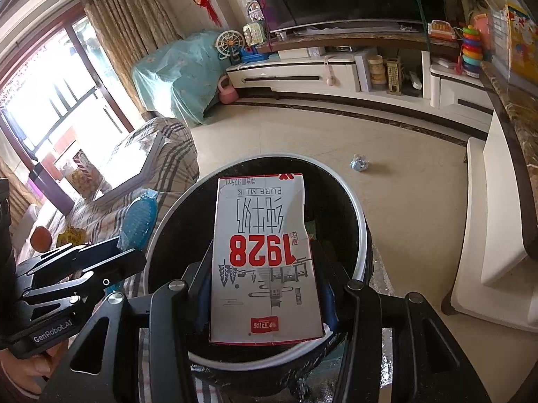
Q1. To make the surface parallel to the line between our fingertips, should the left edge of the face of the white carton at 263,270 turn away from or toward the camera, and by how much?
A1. turn it 3° toward the camera

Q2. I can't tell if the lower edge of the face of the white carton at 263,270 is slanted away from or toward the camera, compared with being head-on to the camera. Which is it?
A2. toward

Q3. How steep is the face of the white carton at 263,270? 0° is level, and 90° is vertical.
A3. 21°

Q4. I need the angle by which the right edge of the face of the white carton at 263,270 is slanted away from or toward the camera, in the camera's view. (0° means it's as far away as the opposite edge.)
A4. 2° toward

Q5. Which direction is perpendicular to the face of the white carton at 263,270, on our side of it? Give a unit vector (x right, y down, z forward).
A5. [-0.02, -0.49, -0.87]

